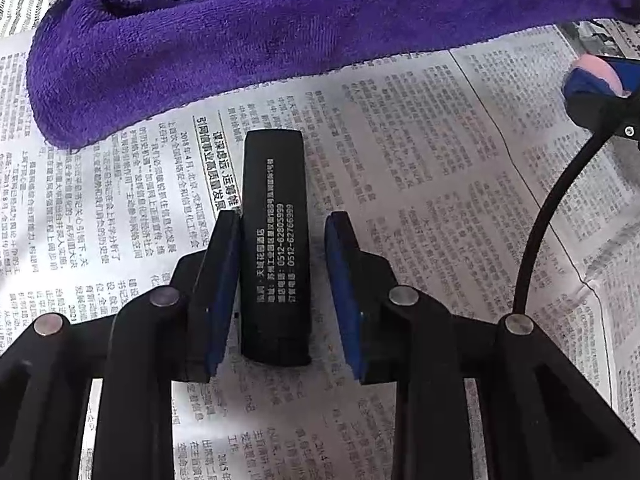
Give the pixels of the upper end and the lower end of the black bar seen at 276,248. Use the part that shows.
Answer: 277,129 and 275,367
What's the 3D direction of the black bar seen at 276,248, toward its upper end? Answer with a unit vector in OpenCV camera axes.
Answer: x=-0.04, y=-0.97, z=0.25
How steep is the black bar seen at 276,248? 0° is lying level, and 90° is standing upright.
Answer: 1 degree
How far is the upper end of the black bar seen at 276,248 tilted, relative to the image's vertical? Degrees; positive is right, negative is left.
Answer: 0
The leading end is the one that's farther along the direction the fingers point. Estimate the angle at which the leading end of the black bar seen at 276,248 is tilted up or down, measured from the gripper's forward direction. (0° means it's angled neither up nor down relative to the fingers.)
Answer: 43 degrees up
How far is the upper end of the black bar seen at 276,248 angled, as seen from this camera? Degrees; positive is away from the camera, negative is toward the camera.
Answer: 14
